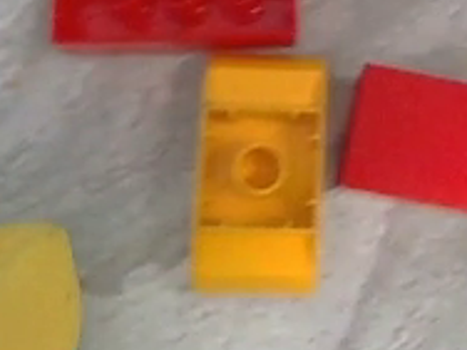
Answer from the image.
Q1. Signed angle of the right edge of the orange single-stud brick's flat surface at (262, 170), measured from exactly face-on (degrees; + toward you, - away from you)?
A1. 6

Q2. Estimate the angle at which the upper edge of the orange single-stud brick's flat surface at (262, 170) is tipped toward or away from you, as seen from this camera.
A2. away by 2 degrees

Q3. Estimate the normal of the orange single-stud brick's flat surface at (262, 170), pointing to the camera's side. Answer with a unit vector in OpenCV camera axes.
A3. [-0.14, -0.03, -0.99]

